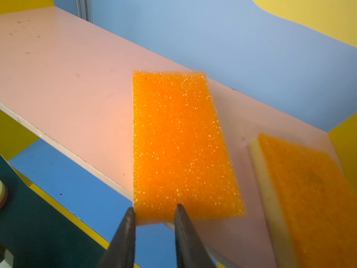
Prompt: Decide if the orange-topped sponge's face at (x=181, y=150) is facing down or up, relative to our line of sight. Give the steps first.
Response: Normal (right, down, forward): [0.23, -0.53, -0.82]
Result: up

